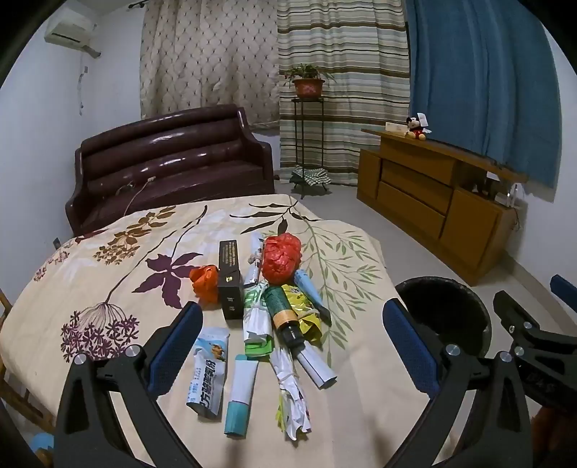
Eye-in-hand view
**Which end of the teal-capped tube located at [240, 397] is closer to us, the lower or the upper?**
Lower

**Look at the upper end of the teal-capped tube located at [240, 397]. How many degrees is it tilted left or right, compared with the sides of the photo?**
7° right

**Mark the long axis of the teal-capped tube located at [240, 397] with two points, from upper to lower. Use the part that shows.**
[246, 355] and [235, 438]

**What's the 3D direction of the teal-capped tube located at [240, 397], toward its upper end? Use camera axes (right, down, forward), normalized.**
(-0.02, -0.36, 0.93)

